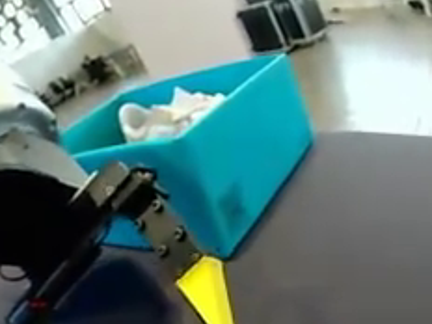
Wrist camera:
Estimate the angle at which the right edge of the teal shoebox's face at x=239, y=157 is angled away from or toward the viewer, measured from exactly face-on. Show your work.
Normal (right, down, forward): x=0.81, y=-0.06, z=-0.59
Result: Away by 57°

